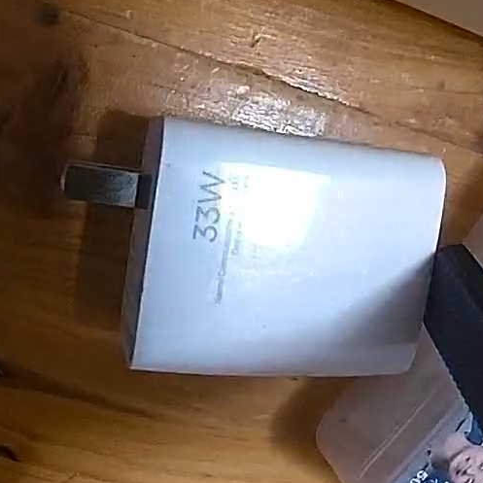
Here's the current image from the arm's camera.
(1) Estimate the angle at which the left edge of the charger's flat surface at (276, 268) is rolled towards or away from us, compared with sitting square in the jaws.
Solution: Towards us by 9 deg
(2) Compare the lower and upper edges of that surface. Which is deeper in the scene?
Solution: The lower edge
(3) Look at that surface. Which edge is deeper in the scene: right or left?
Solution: The right edge
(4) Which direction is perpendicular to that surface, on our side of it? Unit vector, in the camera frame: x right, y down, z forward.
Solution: x=0.27, y=0.20, z=-0.94
